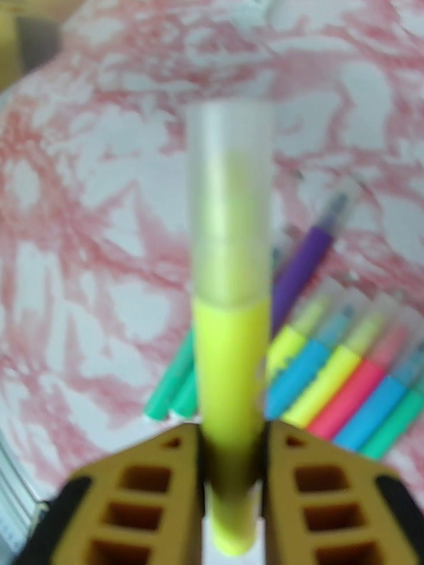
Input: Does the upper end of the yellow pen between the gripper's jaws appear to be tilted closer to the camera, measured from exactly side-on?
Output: Yes.
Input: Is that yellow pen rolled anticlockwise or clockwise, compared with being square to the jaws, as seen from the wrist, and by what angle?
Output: 0 degrees.
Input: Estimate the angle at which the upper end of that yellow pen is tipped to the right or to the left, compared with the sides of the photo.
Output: 0 degrees.
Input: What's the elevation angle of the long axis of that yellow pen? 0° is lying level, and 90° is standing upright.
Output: 28 degrees.
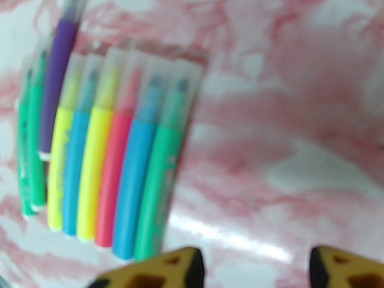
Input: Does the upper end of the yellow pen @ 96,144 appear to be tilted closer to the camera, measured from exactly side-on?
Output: Yes.
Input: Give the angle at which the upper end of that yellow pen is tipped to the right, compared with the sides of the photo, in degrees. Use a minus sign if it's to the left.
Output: 10
